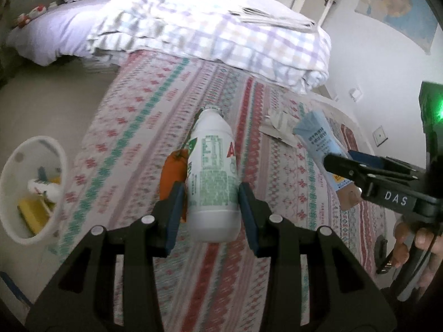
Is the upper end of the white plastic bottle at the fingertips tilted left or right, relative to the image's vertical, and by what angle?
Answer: 3 deg left
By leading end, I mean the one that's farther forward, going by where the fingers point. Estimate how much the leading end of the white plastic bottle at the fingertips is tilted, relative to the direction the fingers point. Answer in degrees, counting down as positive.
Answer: -44
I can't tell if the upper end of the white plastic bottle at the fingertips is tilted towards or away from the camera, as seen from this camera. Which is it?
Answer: away
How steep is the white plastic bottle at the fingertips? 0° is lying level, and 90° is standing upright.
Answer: 5 deg
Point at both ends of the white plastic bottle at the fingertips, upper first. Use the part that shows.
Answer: (210,105) and (217,243)
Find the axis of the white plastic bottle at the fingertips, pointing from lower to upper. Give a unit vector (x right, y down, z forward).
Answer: (-0.07, -0.92, 0.39)
